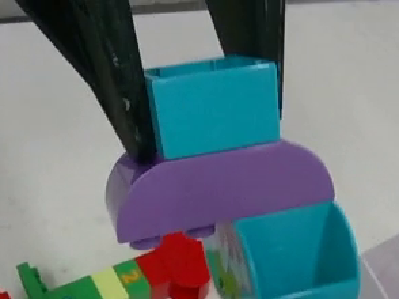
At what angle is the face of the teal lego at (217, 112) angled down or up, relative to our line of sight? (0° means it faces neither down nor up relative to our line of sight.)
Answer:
9° down
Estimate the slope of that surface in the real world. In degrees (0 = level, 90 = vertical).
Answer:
57°
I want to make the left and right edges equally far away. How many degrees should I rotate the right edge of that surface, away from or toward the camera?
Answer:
turn it 15° toward the camera
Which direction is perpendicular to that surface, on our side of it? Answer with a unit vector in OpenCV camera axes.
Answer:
[0.22, 0.21, -0.95]
